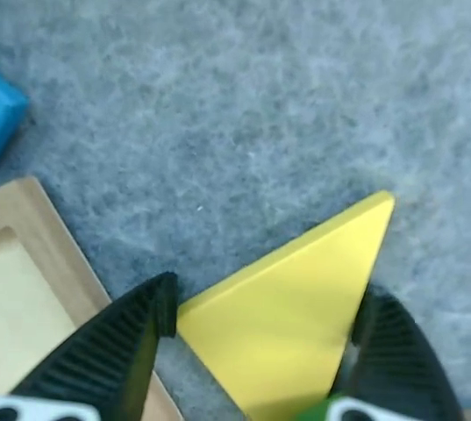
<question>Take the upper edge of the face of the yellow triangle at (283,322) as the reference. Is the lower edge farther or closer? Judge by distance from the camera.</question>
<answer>Farther.</answer>
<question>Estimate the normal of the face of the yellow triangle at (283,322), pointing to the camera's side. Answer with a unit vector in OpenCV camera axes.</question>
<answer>[0.02, 0.36, -0.93]</answer>
